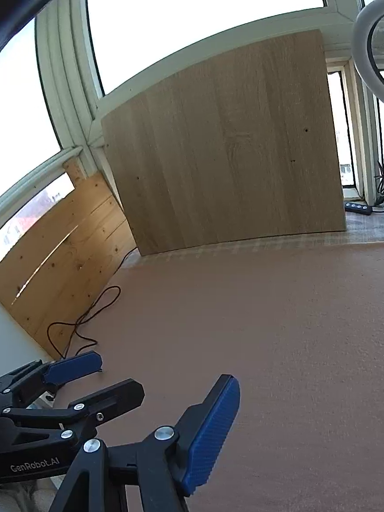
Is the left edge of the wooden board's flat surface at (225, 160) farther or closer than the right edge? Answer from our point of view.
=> Farther
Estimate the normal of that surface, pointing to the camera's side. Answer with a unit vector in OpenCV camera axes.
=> [-0.50, 0.46, -0.73]
